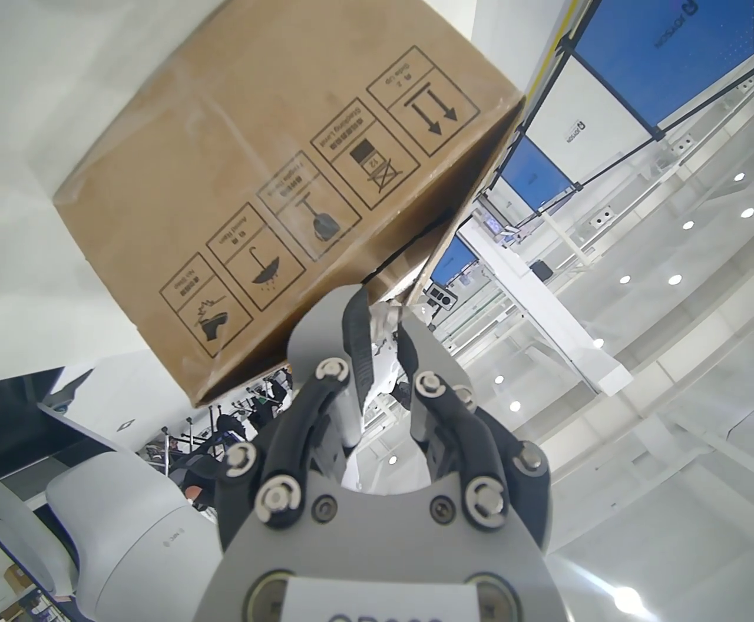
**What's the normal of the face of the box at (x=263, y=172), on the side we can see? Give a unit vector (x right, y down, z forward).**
[-0.11, 0.04, -0.99]

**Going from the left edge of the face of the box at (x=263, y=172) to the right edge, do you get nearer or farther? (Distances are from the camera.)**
Nearer

